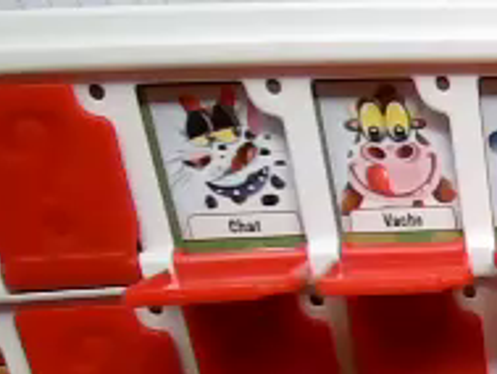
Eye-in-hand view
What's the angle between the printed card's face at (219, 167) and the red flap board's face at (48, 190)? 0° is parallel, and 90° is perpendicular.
3 degrees

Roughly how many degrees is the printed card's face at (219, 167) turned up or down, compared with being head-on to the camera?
5 degrees down

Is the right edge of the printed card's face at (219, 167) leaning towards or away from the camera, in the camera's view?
Towards

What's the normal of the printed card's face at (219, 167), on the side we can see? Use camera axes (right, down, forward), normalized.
(-0.24, 0.11, -0.96)

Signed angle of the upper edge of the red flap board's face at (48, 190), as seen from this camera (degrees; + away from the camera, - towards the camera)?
-8

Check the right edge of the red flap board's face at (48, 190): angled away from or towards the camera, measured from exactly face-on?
Towards

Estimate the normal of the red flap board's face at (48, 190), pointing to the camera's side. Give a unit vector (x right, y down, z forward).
(-0.19, 0.10, -0.98)

